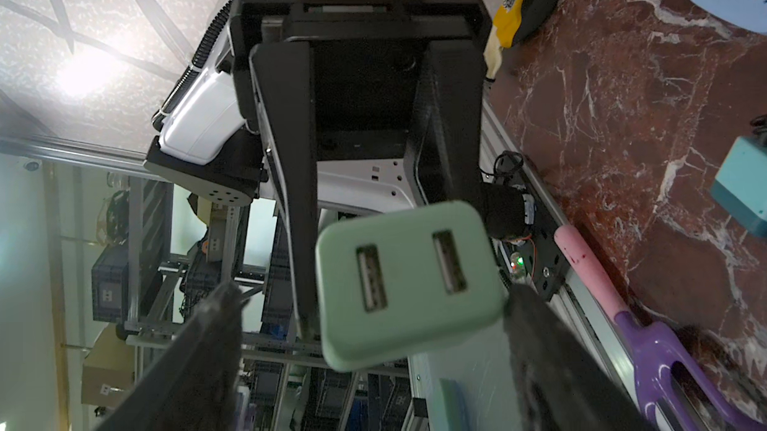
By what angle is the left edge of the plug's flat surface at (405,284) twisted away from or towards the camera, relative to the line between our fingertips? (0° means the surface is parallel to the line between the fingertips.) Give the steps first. Normal (right, down, forward): (0.08, -0.30, -0.95)
Line between the fingertips: (1.00, -0.01, 0.04)
Result: 3° towards the camera
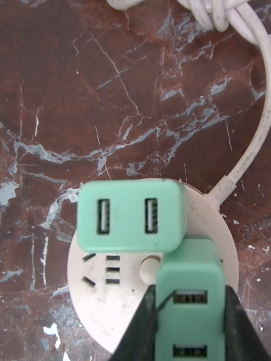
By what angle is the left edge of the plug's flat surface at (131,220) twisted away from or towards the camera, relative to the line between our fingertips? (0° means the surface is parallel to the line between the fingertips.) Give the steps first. Normal (right, down, forward): (-0.24, -0.05, -0.97)
Line between the fingertips: (0.97, 0.00, -0.23)
Result: 1° away from the camera
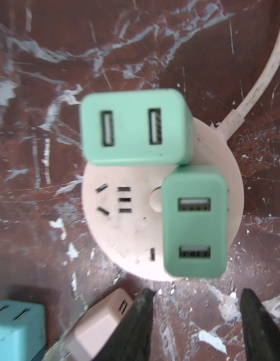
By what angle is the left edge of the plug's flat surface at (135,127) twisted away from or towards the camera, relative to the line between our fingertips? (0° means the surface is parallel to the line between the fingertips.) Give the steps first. Normal (right, down, forward): (-0.32, 0.08, -0.94)
Line between the fingertips: (0.97, 0.00, -0.25)
Result: 4° away from the camera
